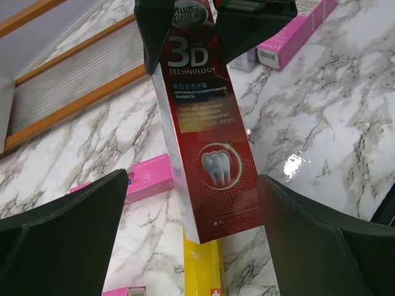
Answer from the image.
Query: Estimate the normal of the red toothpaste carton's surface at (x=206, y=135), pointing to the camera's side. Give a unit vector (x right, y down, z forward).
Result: x=0.23, y=-0.29, z=-0.93
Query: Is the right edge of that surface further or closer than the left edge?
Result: further
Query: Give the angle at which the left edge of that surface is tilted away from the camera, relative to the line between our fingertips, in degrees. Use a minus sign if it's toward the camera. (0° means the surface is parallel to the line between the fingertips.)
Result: -14
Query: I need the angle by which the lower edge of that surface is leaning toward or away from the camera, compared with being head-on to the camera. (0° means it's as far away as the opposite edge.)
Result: 20 degrees toward
